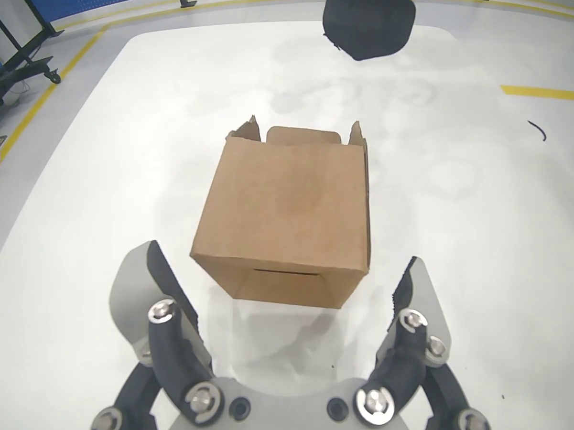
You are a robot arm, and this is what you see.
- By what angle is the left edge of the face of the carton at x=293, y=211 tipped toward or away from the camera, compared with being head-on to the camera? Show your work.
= Normal (right, down, forward): [-0.04, -0.57, -0.82]
Result: 1 deg away
